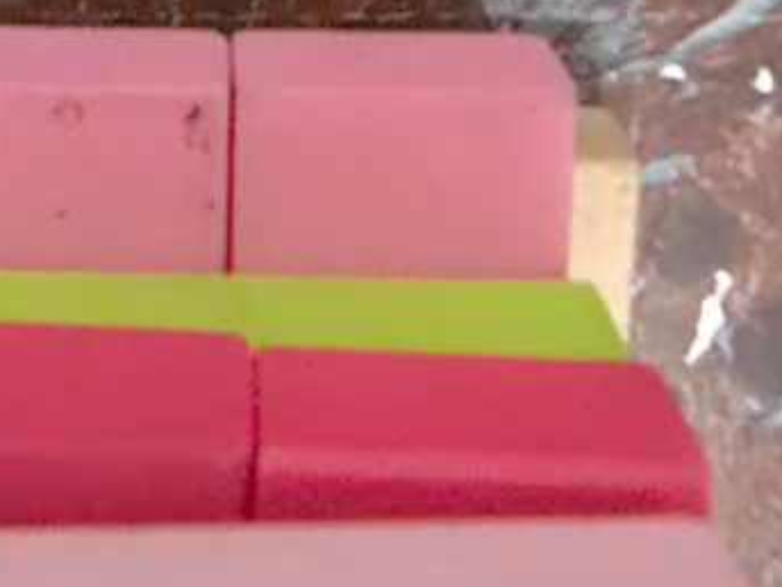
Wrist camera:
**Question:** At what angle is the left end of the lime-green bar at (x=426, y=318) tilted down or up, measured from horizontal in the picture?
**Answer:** 1° up

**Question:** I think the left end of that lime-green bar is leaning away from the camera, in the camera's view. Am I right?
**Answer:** No

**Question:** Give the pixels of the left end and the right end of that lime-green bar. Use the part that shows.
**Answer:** (x=234, y=313) and (x=625, y=322)

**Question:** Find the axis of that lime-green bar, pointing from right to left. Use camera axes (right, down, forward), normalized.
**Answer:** (-0.99, -0.01, -0.15)

